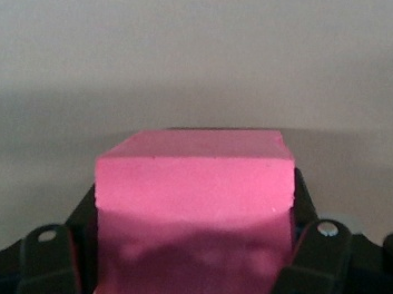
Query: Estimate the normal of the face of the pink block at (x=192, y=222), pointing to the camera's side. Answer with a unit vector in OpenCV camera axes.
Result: [-0.13, 0.17, -0.98]
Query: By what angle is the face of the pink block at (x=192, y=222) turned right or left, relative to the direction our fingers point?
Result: left by 4°
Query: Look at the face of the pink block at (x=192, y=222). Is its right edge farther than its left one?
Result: no
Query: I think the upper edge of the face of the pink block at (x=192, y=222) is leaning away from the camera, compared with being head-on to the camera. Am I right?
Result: no
